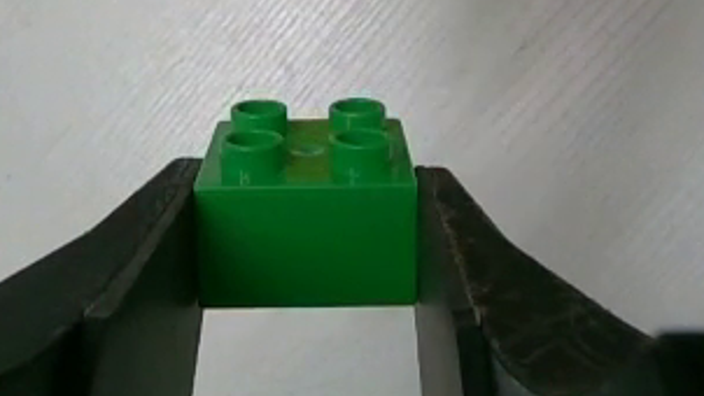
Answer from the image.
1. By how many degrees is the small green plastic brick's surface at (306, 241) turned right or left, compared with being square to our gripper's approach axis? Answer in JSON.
{"direction": "right", "degrees": 2}
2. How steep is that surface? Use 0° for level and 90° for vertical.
23 deg
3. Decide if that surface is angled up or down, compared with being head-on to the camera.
Down
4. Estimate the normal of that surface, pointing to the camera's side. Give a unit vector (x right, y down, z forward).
x=0.02, y=0.36, z=-0.93
